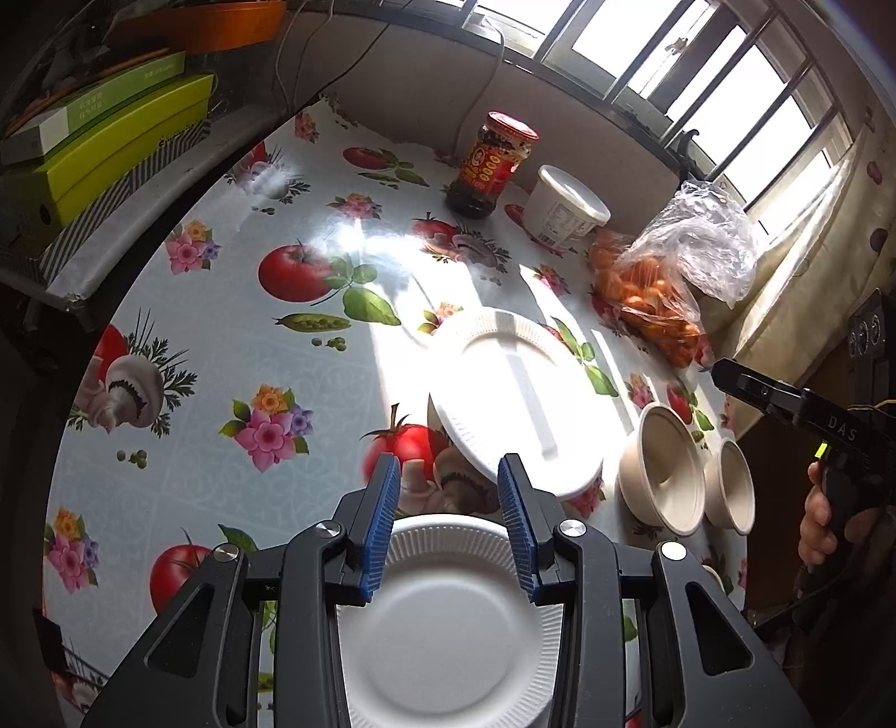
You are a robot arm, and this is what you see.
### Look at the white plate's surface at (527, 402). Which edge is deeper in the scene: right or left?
right

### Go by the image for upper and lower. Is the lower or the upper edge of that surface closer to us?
lower

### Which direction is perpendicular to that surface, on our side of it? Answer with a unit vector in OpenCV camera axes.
(0.39, -0.49, -0.78)

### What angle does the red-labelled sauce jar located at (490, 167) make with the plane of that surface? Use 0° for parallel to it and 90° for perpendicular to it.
88°

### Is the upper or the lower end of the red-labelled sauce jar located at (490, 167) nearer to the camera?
upper

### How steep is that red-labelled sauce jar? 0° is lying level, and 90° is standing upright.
89°

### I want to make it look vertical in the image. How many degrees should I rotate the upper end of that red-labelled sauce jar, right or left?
turn it 29° left

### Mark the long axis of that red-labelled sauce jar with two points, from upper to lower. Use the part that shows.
(517, 120) and (463, 216)

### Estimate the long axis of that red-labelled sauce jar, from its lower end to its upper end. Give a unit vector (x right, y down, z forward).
(0.38, -0.51, -0.77)

